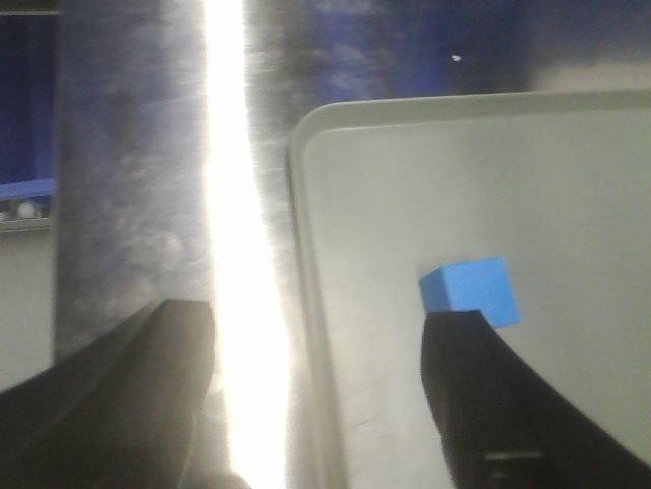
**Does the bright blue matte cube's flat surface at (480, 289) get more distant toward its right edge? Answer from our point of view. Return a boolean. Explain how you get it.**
Normal (right, down, forward): x=0.27, y=-0.23, z=-0.94
Result: True

